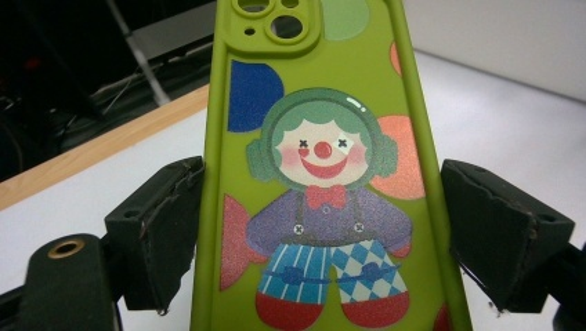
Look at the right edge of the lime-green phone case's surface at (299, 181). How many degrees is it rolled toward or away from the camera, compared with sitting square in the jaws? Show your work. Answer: Normal (right, down, forward): x=0.01, y=-0.34, z=-0.94
Line between the fingertips: x=1.00, y=0.00, z=0.00
Result: away from the camera by 1°
